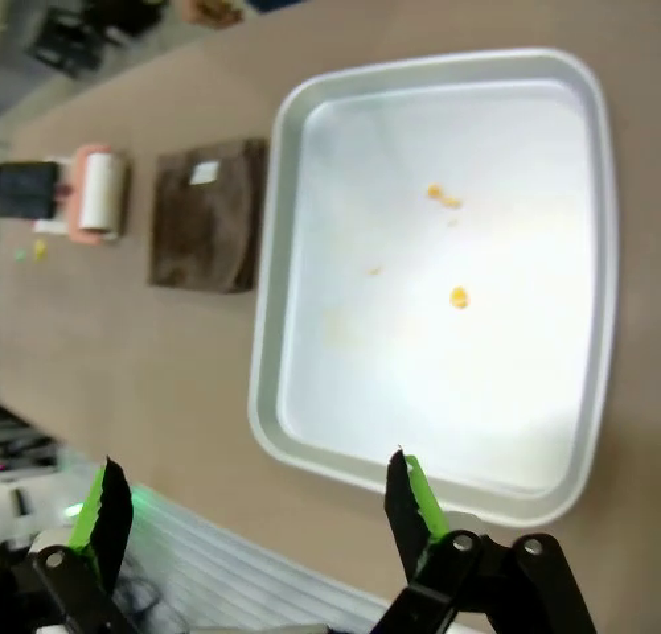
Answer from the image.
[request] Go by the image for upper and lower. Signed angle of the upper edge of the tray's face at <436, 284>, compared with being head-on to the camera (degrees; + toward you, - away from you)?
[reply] -6
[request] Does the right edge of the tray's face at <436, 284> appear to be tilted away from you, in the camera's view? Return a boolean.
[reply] false
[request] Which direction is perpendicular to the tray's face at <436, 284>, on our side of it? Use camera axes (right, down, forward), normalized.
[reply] [-0.50, -0.04, -0.87]
